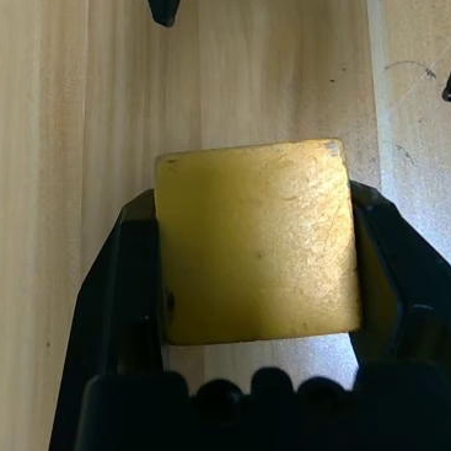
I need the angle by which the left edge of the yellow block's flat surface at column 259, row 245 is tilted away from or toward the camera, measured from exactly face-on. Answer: toward the camera by 5°
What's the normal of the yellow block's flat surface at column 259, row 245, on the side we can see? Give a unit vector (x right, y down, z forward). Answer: x=0.02, y=-0.02, z=-1.00
